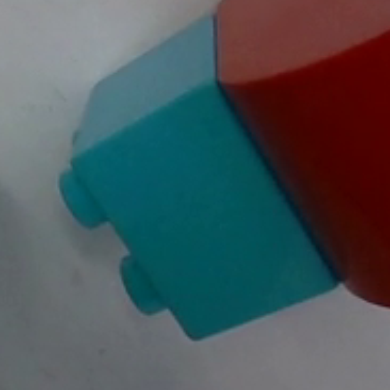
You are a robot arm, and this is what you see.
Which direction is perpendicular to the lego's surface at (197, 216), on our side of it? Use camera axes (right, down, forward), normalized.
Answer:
[-0.05, 0.39, -0.92]
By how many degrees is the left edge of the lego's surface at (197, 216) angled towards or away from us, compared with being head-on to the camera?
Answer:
away from us by 3°
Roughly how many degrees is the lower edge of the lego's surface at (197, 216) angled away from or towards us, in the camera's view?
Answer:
away from us by 24°
